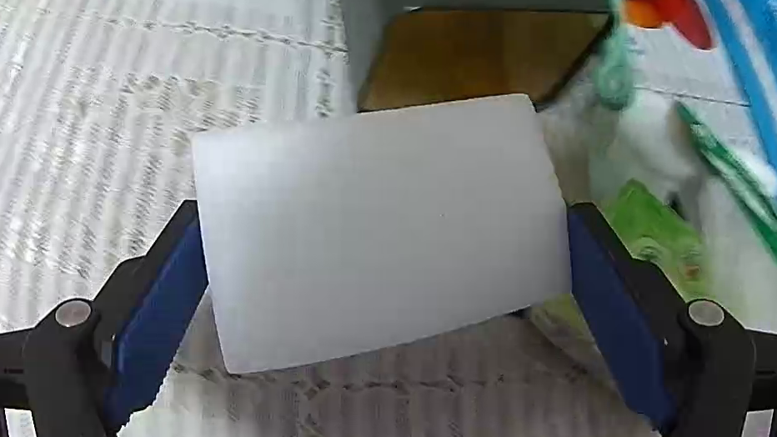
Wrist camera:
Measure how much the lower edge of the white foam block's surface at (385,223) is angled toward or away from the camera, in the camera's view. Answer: 7 degrees toward
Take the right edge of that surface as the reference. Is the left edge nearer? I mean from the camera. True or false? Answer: true
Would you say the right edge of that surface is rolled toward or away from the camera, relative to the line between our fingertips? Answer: away
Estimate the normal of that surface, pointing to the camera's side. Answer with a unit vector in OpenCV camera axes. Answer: x=0.20, y=-0.13, z=-0.97
